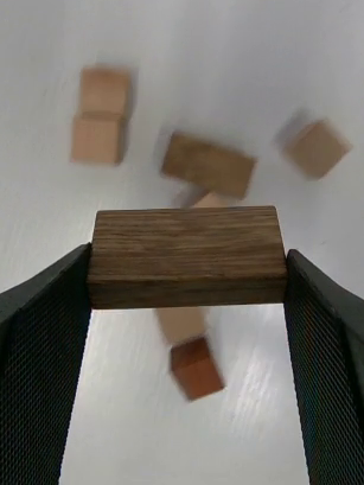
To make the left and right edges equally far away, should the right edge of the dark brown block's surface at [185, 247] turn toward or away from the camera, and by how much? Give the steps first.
Normal (right, down, forward): [-0.03, -0.65, -0.76]
Result: turn it away from the camera by 2°

